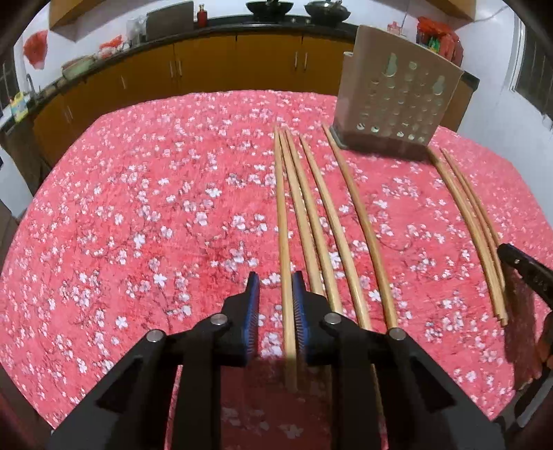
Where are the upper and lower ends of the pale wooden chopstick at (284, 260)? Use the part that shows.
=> (275, 126) and (291, 392)
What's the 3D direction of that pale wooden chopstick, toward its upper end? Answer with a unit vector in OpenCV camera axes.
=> x=-0.03, y=-0.81, z=0.59
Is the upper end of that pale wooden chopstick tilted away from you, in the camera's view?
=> yes
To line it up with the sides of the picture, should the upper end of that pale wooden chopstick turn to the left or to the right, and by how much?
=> turn it 3 deg right
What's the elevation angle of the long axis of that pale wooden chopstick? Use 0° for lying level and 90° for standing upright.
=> 0 deg
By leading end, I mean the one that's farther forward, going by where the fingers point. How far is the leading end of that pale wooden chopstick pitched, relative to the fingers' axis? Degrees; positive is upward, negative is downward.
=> 38
